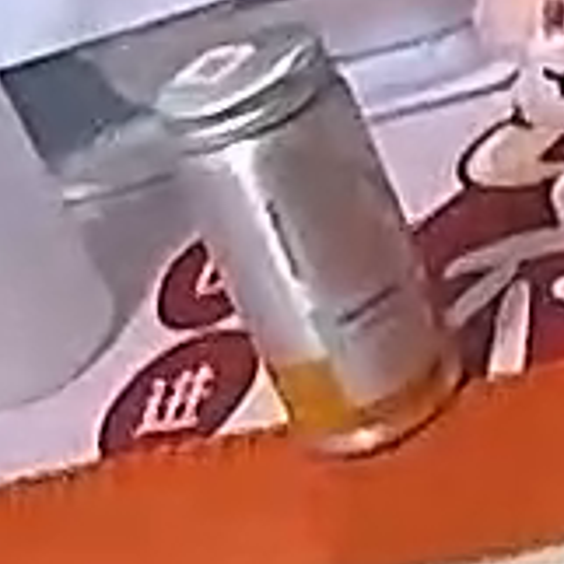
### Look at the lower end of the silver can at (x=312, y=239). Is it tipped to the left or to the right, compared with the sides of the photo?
right

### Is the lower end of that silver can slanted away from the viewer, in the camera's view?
yes

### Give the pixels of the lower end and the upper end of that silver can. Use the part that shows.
(x=393, y=441) and (x=235, y=36)

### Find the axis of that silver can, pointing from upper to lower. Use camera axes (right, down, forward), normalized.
(0.37, 0.85, 0.38)

